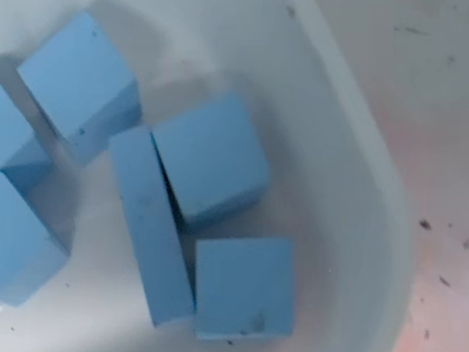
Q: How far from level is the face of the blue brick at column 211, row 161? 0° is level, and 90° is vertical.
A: 3 degrees.
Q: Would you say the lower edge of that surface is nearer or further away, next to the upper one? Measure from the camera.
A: Nearer.
